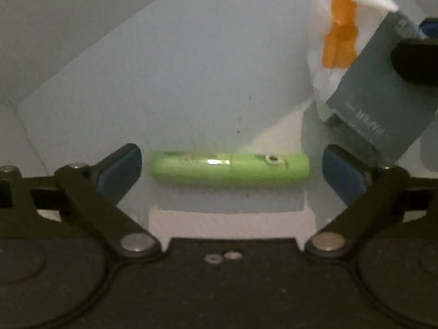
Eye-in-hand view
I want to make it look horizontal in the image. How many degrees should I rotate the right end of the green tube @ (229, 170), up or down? turn it up by 1°
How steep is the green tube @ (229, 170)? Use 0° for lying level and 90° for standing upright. 0°
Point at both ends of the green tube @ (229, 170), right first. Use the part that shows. (309, 169) and (150, 166)
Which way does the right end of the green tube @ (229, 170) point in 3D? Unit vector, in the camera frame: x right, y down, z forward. [1.00, 0.02, -0.01]
